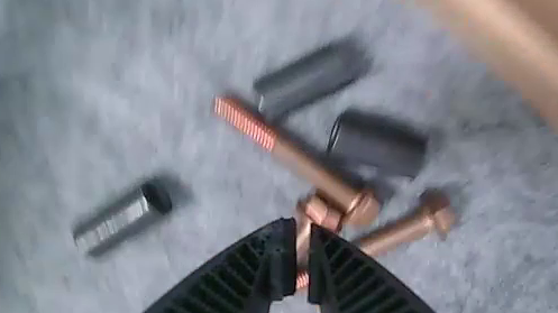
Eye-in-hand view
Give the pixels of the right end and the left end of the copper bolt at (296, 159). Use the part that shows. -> (374, 220) and (216, 97)
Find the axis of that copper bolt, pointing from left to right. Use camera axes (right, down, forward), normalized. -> [0.79, 0.61, 0.03]
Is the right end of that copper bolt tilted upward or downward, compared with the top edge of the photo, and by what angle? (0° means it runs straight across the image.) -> 38 degrees down
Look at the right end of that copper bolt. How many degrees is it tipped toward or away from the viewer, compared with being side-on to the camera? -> 3 degrees away
